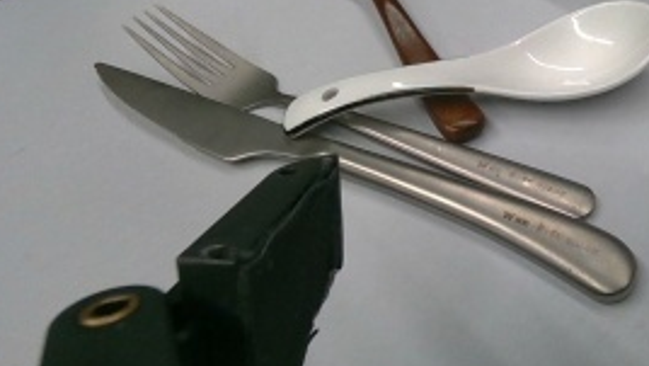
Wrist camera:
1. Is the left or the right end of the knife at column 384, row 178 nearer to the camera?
the right end
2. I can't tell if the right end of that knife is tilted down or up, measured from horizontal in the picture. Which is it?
down
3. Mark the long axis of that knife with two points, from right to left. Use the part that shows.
column 639, row 260 and column 88, row 81
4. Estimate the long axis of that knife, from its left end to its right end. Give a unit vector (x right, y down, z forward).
(0.77, 0.28, -0.57)
